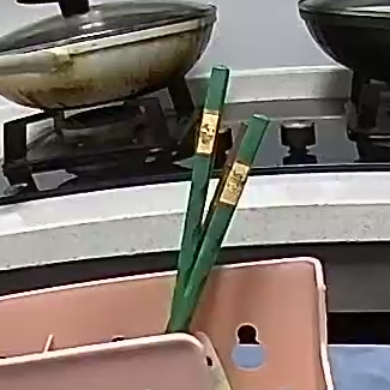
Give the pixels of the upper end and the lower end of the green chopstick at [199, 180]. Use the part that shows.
[219, 65] and [180, 297]
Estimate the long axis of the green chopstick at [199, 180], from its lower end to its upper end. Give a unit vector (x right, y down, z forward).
(0.15, -0.99, -0.05)
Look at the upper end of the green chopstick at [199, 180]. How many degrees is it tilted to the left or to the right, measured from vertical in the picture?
Right by 10 degrees.
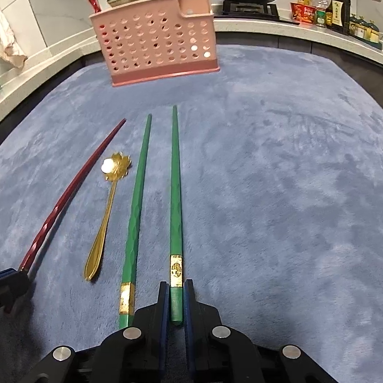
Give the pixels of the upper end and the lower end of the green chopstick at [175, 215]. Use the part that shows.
[174, 105] and [176, 325]
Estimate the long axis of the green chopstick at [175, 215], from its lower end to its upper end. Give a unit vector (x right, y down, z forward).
(-0.05, -0.72, 0.69)
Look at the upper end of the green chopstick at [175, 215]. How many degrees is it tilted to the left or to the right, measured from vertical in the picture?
Left by 1 degree.
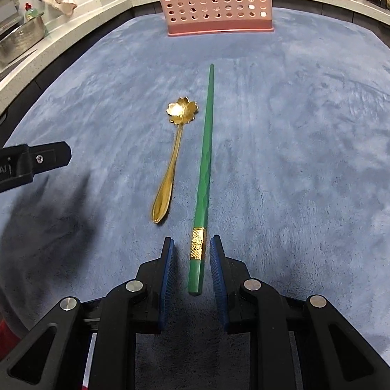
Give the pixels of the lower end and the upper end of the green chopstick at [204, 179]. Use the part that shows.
[193, 295] and [212, 64]
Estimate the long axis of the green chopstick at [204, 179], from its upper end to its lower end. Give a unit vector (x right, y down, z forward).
(-0.09, 0.87, -0.49)
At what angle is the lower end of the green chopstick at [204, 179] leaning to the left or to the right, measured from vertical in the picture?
Left by 5 degrees.
